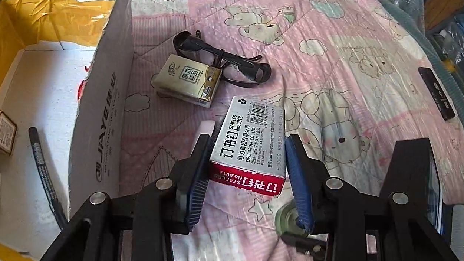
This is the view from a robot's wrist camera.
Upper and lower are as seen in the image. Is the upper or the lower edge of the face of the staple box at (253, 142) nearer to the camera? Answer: Lower
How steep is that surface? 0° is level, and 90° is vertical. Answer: 25°
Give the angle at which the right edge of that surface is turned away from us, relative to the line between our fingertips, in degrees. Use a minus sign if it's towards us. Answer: 13
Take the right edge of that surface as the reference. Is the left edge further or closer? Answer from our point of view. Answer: Closer
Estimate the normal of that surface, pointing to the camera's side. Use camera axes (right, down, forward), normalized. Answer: (0.19, -0.75, -0.63)
